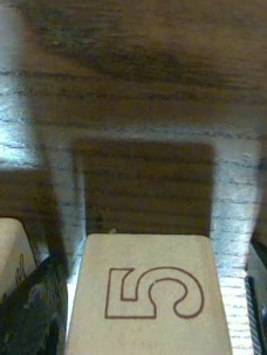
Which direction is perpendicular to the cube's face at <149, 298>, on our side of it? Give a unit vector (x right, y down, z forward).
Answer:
x=-0.01, y=-0.83, z=-0.56
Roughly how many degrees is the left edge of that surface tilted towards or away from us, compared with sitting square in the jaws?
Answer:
0 degrees
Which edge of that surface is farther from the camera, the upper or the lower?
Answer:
upper
